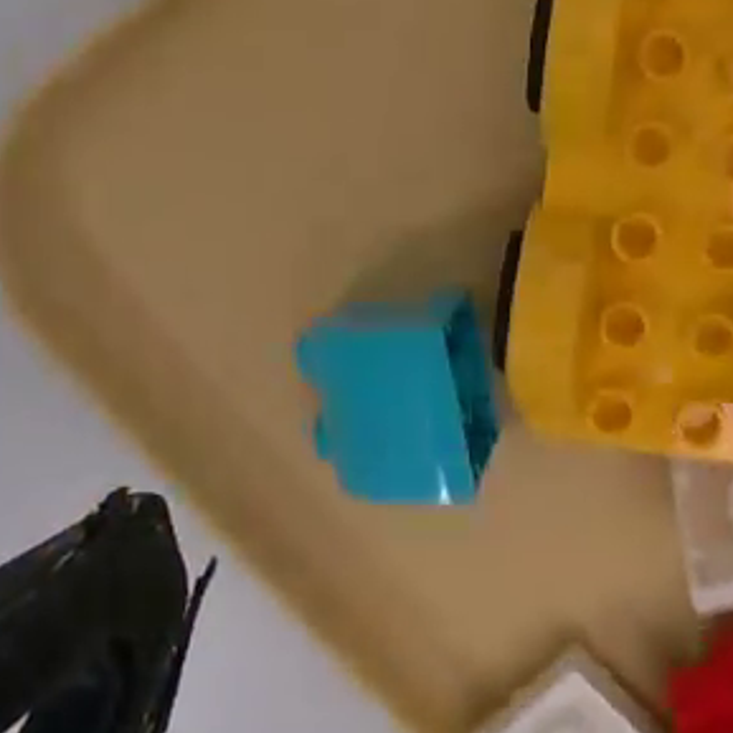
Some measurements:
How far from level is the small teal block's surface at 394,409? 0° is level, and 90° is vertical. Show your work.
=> Normal (right, down, forward): x=-0.35, y=0.34, z=-0.87
Up: x=-0.24, y=0.27, z=-0.93
Result: 9°
